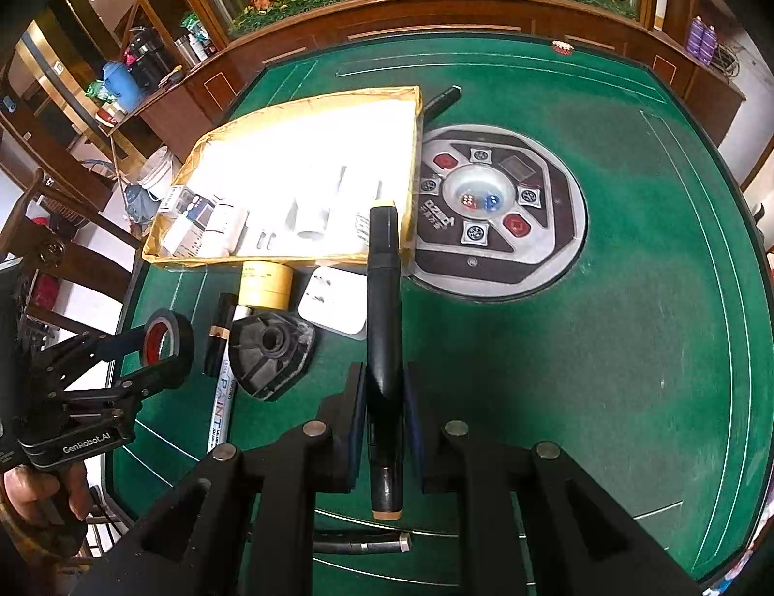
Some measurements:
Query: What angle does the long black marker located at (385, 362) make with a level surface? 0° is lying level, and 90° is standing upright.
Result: 6°
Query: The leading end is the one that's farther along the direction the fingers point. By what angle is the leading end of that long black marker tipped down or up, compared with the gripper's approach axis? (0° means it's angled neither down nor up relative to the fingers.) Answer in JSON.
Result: {"direction": "up", "degrees": 59}
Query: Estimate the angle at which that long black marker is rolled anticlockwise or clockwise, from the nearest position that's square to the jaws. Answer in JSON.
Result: {"direction": "anticlockwise", "degrees": 1}
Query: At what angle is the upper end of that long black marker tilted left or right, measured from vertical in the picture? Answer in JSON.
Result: {"direction": "left", "degrees": 1}
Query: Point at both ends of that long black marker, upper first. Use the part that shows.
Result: (383, 204) and (386, 519)
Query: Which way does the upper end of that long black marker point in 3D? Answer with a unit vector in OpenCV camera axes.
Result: [-0.01, -0.97, 0.25]
